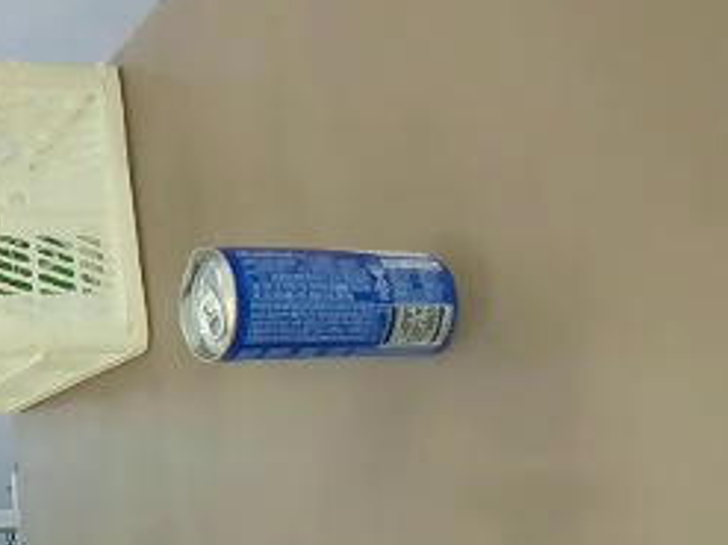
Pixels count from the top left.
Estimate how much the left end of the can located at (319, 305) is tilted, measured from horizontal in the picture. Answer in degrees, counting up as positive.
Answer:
0
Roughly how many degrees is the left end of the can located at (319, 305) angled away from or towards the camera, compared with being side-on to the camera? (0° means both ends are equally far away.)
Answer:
towards by 27°
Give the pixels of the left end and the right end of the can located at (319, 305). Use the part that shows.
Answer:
(180, 305) and (458, 307)
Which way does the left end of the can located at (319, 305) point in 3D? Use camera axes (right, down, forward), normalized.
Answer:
(-0.87, -0.01, -0.49)
